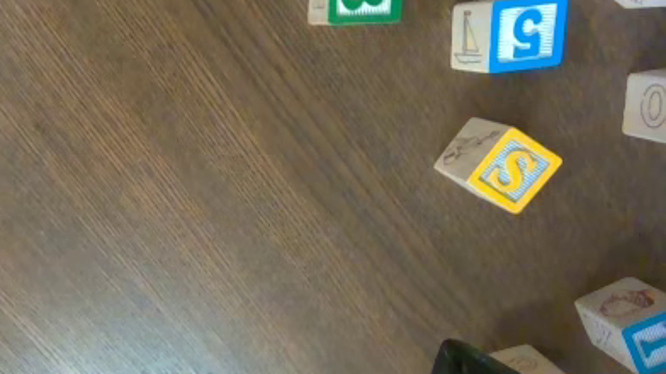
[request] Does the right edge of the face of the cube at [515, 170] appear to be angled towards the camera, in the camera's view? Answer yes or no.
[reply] No
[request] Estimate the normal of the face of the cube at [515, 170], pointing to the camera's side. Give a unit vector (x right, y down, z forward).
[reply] [0.29, 0.27, -0.92]
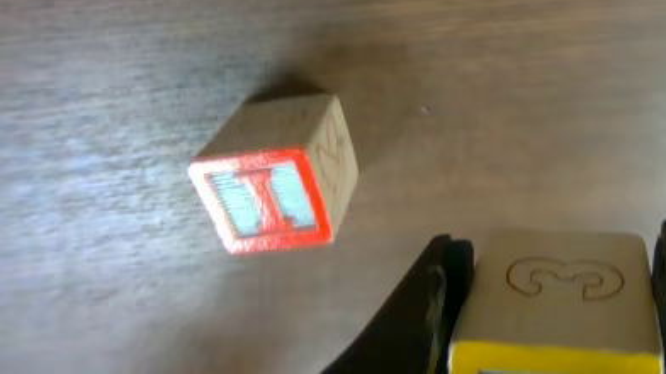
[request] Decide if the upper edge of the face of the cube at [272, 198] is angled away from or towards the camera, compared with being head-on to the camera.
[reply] Towards
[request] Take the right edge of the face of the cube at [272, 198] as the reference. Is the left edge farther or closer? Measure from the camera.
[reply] Farther
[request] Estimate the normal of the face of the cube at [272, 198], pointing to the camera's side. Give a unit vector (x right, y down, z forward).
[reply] [-0.23, 0.58, -0.78]
